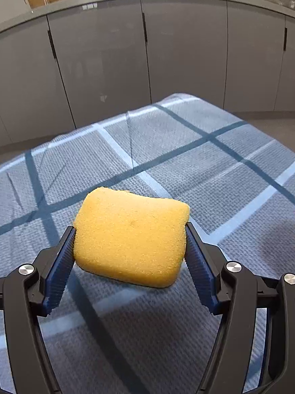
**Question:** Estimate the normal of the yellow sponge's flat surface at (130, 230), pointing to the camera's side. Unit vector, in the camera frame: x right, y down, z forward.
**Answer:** (0.00, -0.57, -0.82)

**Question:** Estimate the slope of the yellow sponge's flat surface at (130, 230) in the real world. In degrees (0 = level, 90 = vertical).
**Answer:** 5 degrees

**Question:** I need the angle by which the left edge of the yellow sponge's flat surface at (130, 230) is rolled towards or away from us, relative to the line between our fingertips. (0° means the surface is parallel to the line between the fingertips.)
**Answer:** 5 degrees away

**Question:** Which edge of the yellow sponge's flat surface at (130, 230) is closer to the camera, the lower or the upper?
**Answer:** Lower

